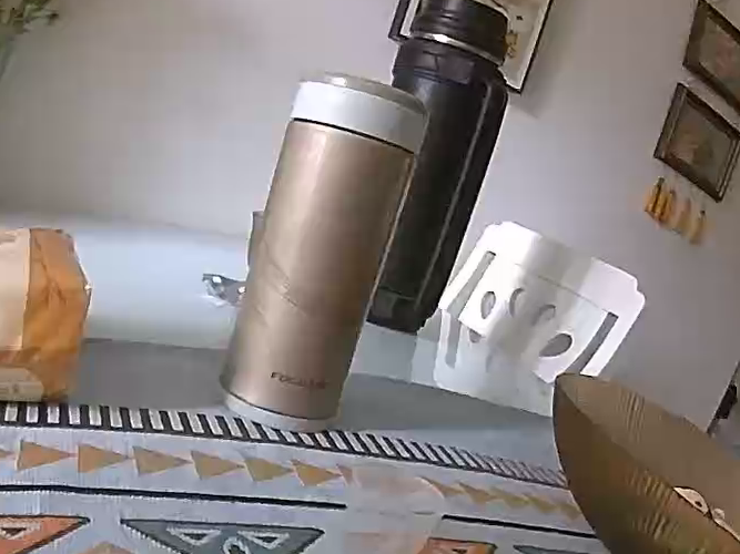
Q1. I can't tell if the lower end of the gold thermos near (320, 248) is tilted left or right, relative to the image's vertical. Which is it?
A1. left

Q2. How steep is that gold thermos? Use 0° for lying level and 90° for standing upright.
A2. 88 degrees

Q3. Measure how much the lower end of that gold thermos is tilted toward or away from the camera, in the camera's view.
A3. away from the camera by 6 degrees

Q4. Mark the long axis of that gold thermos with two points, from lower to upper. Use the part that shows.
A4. (274, 421) and (365, 78)

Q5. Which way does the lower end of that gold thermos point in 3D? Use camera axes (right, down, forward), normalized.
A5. (-0.28, 0.95, 0.11)

